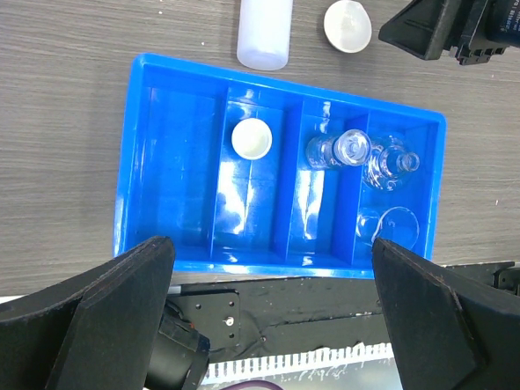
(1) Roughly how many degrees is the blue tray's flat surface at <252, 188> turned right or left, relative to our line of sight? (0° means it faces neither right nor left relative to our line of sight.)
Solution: right by 11 degrees
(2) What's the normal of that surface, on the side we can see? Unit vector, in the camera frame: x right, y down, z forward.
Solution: [0.21, 0.05, -0.98]
